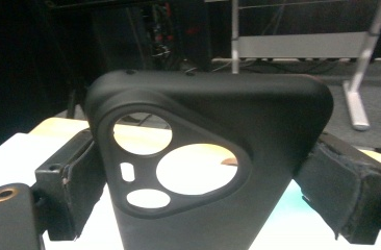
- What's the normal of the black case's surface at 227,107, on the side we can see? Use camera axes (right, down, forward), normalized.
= (0.09, 0.52, -0.85)
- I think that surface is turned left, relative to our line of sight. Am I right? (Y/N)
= N
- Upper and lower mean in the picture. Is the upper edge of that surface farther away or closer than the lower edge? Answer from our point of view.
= Closer.
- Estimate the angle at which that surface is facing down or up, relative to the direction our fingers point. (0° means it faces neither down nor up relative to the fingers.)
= Down by 13°.
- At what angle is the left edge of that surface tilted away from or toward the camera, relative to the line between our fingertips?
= Toward by 2°.
